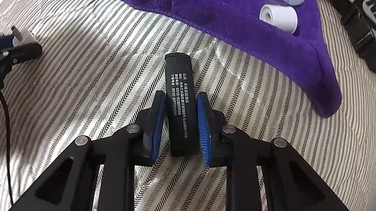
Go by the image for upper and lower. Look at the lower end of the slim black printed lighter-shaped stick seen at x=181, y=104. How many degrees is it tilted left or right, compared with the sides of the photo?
6° right
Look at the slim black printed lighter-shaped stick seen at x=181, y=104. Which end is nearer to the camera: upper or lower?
The lower end
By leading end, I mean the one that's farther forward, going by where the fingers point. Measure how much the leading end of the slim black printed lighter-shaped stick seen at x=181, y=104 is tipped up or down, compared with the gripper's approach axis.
46° up
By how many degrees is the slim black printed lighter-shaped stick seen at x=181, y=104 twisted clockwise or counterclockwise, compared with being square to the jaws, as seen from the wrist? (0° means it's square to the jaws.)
7° counterclockwise
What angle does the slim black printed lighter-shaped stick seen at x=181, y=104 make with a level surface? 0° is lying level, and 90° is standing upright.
1°
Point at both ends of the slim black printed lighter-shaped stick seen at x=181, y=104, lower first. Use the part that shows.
x=187, y=156 and x=176, y=52
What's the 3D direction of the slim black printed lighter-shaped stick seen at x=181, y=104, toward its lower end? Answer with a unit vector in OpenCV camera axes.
x=0.11, y=0.97, z=-0.20
